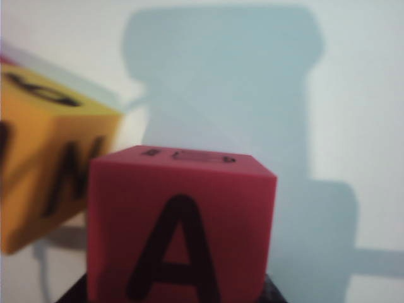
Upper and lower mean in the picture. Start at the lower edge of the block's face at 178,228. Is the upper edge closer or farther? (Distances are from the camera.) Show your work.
Normal (right, down, forward): (0.00, 0.14, -0.99)
Result: closer
